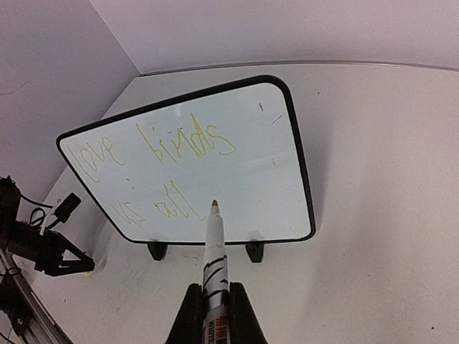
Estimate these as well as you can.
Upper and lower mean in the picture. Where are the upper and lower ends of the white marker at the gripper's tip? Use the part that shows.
(216, 199) and (215, 343)
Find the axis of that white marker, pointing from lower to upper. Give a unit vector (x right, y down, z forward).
[-0.04, -0.48, 0.88]
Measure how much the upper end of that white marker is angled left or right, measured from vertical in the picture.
0 degrees
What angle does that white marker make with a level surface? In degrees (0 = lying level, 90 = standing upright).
22 degrees
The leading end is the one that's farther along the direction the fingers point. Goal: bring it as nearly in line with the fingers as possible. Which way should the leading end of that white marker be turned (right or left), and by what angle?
0 degrees
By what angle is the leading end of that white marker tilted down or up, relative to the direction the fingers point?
down by 1 degree
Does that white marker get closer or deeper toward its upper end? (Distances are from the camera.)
deeper
